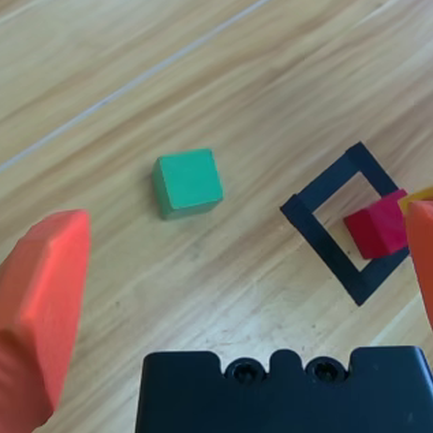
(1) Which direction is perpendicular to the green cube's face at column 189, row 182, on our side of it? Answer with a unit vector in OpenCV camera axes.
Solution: (0.23, -0.22, -0.95)
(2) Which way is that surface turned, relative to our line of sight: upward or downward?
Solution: upward
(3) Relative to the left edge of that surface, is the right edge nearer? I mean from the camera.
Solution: no
